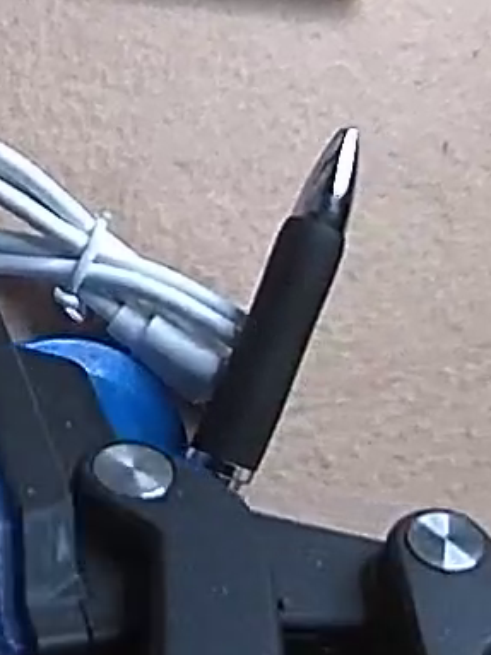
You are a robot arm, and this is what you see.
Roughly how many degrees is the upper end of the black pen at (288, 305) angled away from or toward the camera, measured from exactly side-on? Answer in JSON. {"direction": "away", "degrees": 7}
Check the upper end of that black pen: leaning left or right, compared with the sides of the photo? right
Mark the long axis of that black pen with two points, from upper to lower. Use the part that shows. (351, 128) and (214, 476)
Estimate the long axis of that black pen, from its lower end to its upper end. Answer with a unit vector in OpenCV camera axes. (0.37, -0.93, 0.09)
